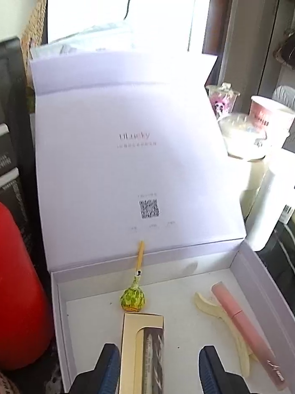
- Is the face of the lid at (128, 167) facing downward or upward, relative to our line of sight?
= Up
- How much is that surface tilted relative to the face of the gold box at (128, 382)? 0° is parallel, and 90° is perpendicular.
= 35 degrees
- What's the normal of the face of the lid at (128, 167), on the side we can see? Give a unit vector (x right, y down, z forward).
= (0.20, -0.31, -0.93)
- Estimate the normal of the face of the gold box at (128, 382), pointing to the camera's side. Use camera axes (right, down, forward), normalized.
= (0.11, -0.80, -0.58)
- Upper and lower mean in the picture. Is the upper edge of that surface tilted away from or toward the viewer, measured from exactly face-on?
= Away
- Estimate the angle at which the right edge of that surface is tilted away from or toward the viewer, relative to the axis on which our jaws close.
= 7 degrees away
